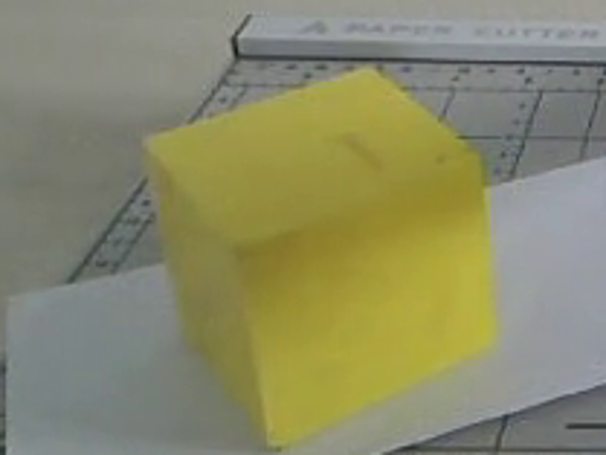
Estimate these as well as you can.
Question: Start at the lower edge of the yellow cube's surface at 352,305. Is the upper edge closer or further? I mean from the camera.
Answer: Closer

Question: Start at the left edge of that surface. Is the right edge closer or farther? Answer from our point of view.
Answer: Farther

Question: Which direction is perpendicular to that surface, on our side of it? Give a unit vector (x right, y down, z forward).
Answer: (0.38, 0.46, -0.80)

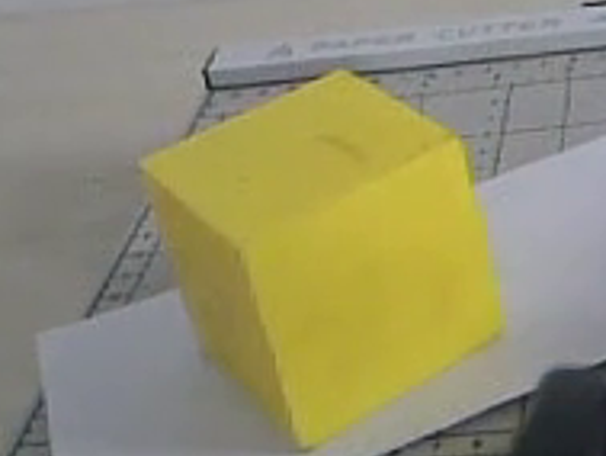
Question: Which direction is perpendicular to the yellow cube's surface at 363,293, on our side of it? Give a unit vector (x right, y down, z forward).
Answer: (0.46, 0.35, -0.82)

